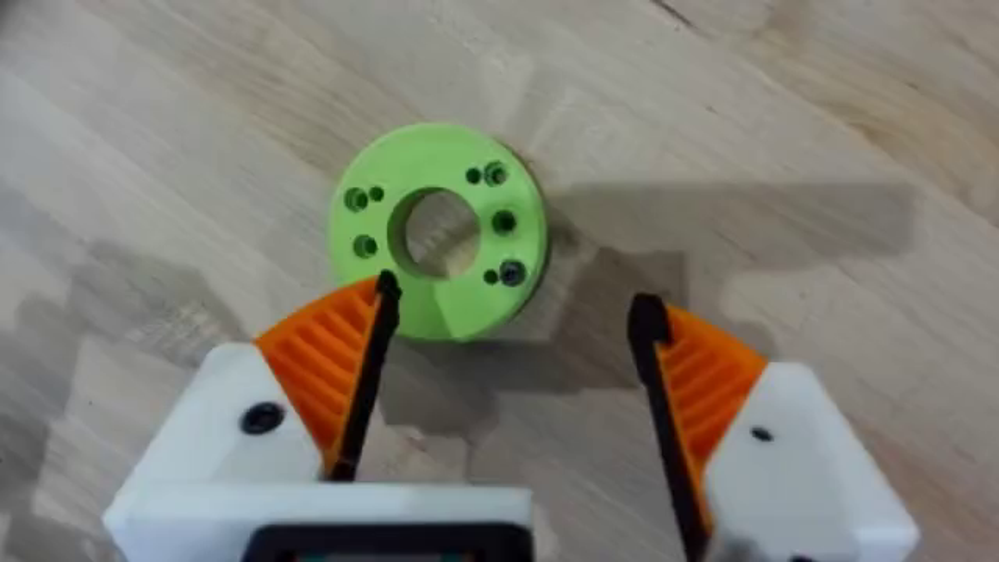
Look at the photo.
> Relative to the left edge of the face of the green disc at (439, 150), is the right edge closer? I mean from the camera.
yes
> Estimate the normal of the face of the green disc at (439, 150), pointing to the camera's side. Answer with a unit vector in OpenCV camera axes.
(-0.12, 0.08, -0.99)
